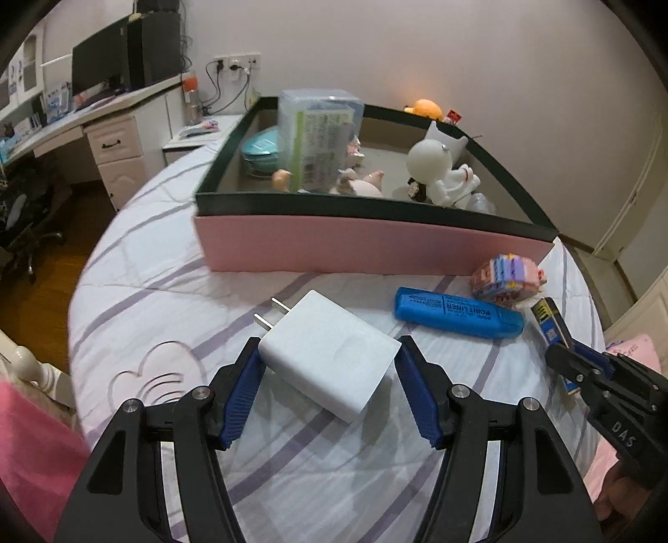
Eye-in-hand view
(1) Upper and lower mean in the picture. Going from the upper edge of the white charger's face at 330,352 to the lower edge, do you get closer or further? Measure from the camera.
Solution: closer
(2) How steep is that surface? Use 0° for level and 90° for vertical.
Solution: 7 degrees
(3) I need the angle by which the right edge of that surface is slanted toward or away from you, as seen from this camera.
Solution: 7 degrees away from me
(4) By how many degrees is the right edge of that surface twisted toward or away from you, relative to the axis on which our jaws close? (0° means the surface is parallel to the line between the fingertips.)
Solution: 5 degrees away from me
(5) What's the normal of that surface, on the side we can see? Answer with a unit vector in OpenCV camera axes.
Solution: (0.12, -0.71, -0.69)
